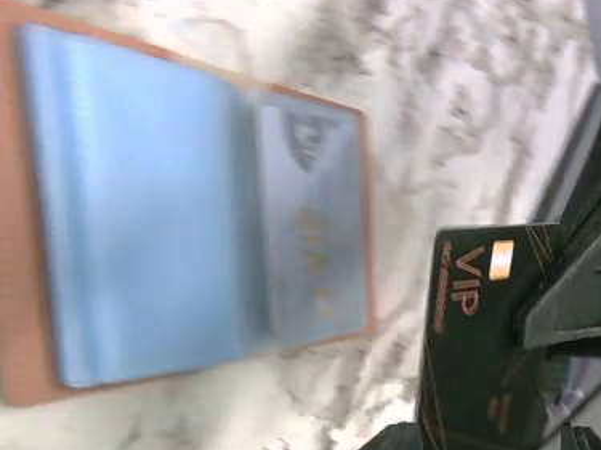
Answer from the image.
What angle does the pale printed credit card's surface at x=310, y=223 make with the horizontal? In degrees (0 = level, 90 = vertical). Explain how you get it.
Normal (right, down, forward): x=0.75, y=-0.01, z=-0.67
Up: x=0.74, y=-0.05, z=-0.67
Result: 2 degrees.
